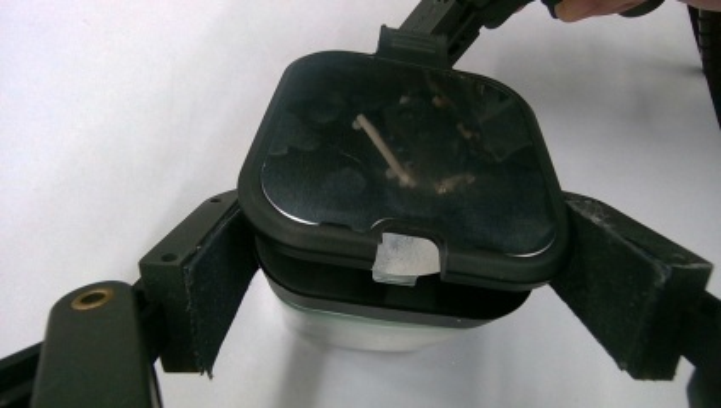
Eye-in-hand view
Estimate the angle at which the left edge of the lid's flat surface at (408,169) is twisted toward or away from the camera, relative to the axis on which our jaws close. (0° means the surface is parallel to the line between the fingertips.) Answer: toward by 6 degrees
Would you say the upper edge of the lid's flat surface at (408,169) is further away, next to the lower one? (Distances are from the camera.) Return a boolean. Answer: true
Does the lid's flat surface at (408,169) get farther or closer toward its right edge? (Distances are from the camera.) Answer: farther
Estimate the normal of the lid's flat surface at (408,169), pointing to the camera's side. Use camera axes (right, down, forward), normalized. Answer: [0.10, -0.50, -0.86]
